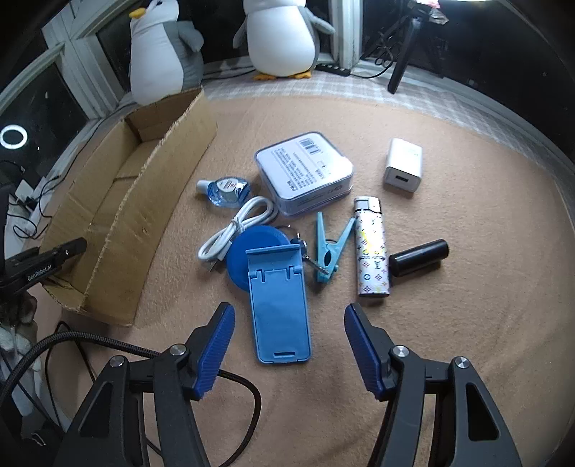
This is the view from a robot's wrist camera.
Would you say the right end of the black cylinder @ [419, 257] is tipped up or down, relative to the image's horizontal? up
